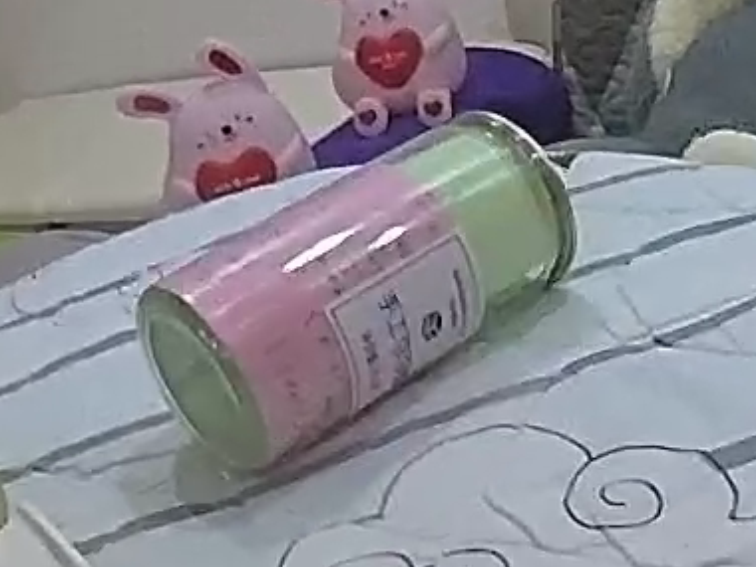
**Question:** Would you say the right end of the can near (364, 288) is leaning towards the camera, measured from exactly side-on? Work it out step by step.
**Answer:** Ends: right (559, 171); left (173, 412)
Axis, left to right (right, down, forward): (0.75, -0.47, 0.46)
Result: nope

